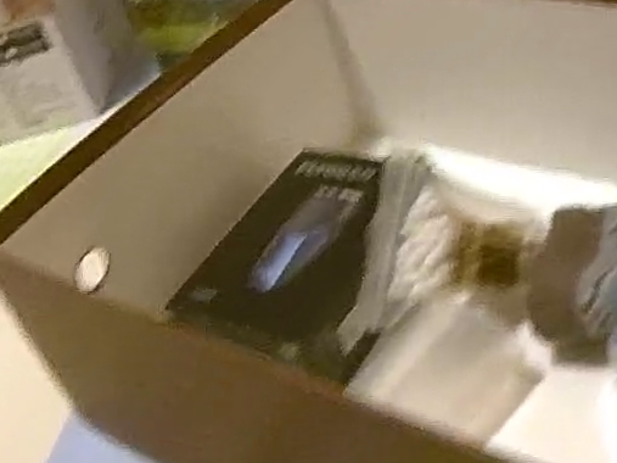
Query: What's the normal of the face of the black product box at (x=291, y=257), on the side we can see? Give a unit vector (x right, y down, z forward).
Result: [-0.28, -0.76, -0.58]
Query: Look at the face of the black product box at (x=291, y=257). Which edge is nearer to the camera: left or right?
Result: right
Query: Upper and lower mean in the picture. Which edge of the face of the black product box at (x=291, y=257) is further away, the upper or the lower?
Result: upper
